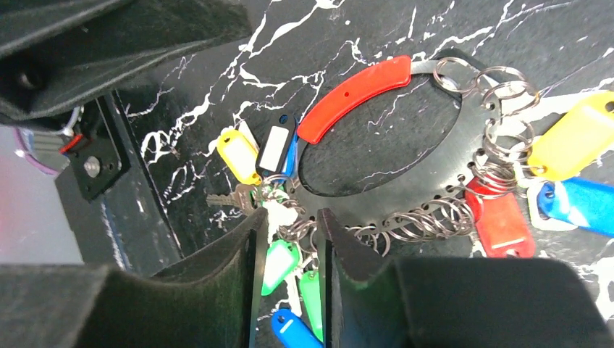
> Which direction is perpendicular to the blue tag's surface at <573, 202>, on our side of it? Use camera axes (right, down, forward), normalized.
(-0.49, 0.01, -0.87)
